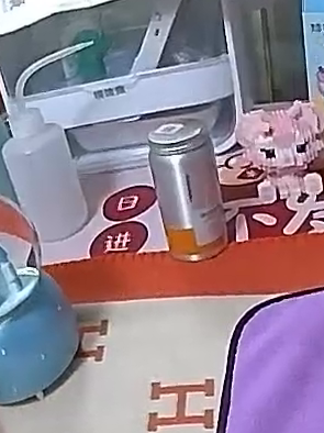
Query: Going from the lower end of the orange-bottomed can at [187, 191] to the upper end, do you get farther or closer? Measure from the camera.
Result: closer
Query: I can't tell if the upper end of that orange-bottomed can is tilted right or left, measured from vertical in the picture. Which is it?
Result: left
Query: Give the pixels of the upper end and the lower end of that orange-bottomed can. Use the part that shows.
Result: [174, 121] and [200, 260]
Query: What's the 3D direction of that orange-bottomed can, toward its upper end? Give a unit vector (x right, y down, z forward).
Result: (-0.21, -0.87, -0.44)
